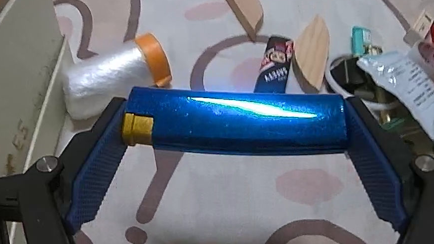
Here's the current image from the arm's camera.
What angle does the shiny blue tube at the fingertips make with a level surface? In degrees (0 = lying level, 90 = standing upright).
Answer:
2 degrees
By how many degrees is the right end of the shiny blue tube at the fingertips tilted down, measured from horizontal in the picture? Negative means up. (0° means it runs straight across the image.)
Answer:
2
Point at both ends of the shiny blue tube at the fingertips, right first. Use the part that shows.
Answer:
x=347, y=123 and x=125, y=116
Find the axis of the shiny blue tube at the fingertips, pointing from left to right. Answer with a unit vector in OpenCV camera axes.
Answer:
x=1.00, y=0.04, z=-0.03
